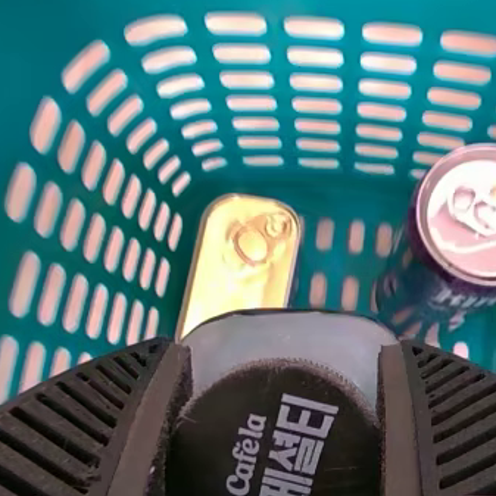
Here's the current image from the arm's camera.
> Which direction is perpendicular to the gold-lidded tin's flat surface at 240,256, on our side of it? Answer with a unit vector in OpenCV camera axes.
[-0.14, -0.30, -0.94]
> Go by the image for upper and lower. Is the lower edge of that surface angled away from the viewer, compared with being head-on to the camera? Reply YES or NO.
NO
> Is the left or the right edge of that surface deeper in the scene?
The left edge.
